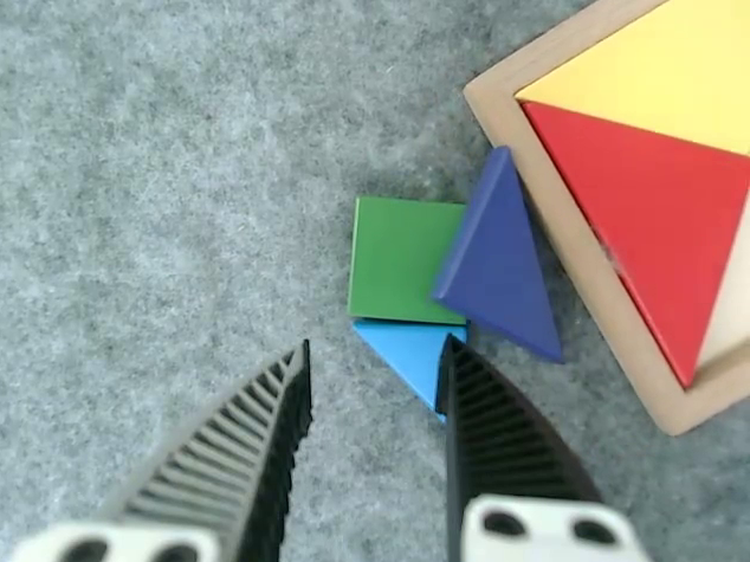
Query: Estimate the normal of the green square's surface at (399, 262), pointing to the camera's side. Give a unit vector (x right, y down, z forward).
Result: x=0.07, y=-0.08, z=-0.99
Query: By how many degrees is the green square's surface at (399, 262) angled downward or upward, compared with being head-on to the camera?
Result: upward by 7°
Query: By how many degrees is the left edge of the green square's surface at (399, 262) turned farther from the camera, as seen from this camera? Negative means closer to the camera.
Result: -7
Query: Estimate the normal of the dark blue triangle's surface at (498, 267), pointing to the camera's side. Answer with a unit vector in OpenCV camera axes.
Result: x=0.29, y=-0.03, z=-0.96
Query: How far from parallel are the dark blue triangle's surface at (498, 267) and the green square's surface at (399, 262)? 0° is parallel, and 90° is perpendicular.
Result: 13°
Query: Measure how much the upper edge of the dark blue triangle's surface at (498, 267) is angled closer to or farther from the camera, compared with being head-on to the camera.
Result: farther from the camera by 3°
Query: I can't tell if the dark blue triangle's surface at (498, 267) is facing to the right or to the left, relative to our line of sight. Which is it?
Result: to the right
